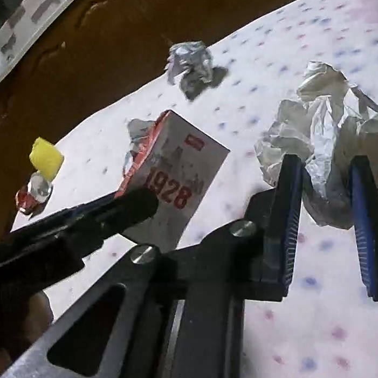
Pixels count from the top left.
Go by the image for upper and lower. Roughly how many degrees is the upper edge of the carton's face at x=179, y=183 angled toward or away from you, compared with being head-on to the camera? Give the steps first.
Normal (right, down, forward): x=0.50, y=0.13, z=-0.86
Result: 8 degrees toward me
